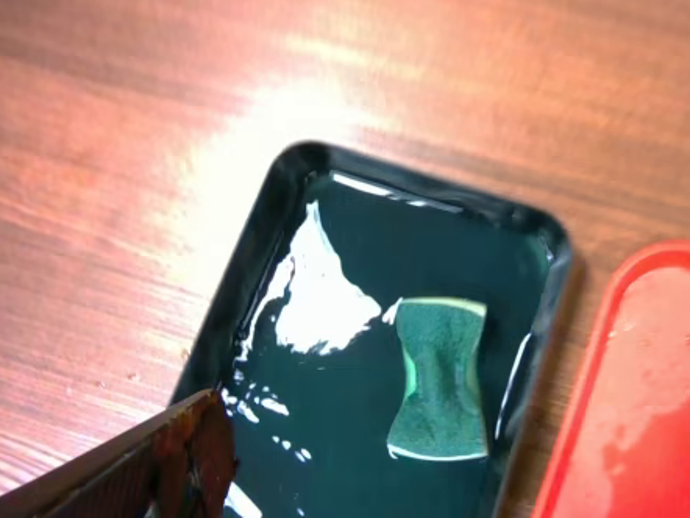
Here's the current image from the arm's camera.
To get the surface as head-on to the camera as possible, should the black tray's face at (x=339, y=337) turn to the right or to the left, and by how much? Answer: turn it right by 16 degrees
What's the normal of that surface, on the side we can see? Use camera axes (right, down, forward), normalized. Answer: (-0.26, -0.16, -0.95)
